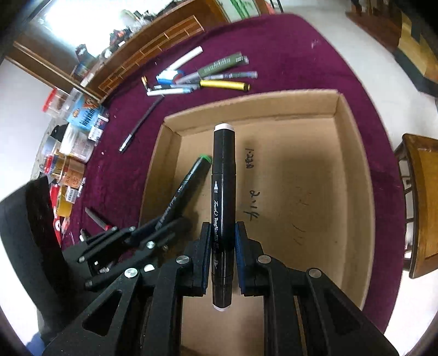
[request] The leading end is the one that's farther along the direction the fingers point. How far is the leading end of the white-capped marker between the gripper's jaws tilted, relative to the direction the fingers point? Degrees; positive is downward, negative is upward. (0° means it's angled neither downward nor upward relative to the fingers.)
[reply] -72
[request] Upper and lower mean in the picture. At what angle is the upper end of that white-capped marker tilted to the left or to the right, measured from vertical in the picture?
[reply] 1° to the right
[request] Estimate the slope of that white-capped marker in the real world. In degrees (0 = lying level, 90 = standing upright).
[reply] 12°
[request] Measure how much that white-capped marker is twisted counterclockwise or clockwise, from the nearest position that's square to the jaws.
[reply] 1° clockwise
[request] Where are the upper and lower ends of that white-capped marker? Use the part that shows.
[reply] 224,123 and 221,310
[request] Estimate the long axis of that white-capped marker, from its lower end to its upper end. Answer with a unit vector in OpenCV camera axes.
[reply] [0.01, -0.99, 0.11]
